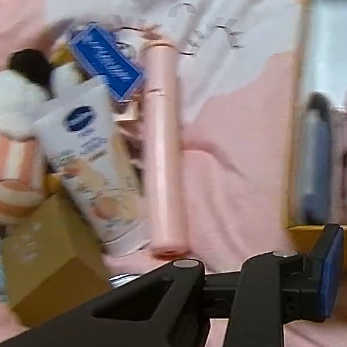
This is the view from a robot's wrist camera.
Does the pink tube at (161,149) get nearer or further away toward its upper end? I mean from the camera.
further away

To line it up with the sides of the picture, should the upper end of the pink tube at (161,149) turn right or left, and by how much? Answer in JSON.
{"turn": "right", "degrees": 3}

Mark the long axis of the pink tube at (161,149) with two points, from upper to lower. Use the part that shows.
(160,39) and (171,258)

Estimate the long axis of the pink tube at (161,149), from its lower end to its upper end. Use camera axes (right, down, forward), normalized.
x=-0.06, y=-0.93, z=0.35

